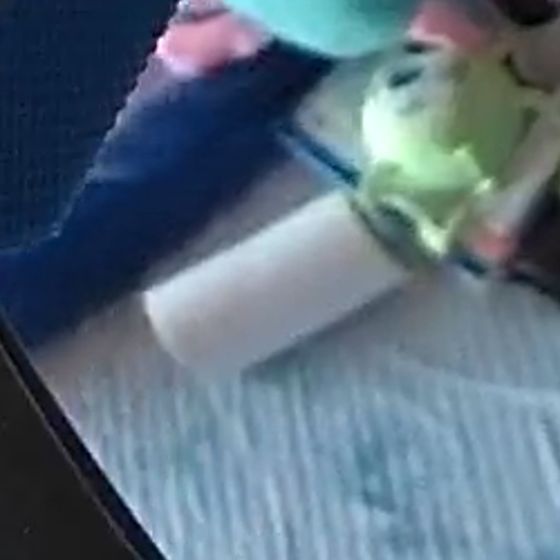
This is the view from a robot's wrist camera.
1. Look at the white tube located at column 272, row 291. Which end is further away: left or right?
the left end
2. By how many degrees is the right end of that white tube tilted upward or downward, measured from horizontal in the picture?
29° upward
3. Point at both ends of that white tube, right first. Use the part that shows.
column 379, row 230 and column 164, row 349
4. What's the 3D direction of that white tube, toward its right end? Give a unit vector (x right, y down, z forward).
x=0.83, y=-0.54, z=-0.16
